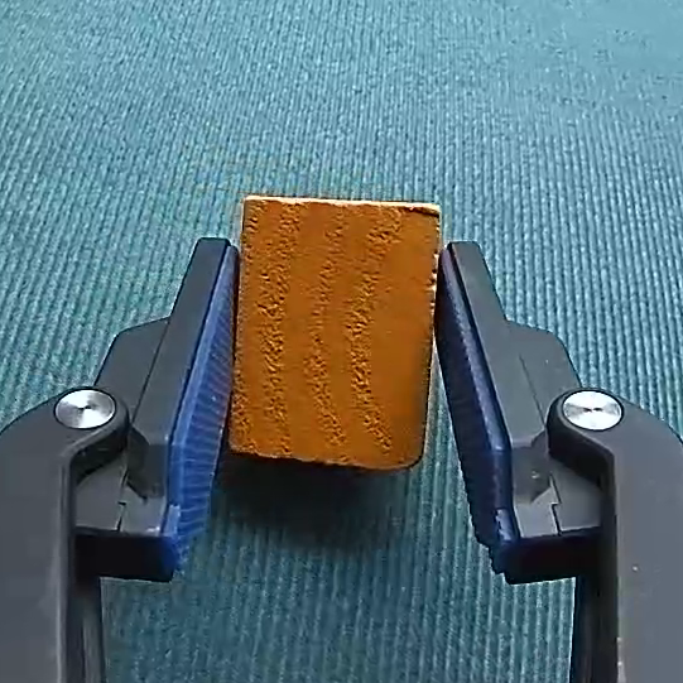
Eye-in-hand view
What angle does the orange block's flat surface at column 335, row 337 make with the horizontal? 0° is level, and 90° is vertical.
33 degrees

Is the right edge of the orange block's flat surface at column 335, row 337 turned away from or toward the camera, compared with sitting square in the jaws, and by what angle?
4 degrees toward the camera

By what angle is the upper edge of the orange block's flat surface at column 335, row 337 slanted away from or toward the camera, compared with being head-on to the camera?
8 degrees toward the camera

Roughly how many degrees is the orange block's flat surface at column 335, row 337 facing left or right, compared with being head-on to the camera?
3 degrees left

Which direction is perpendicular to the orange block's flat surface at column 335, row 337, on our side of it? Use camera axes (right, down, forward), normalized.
x=-0.05, y=0.14, z=-0.99

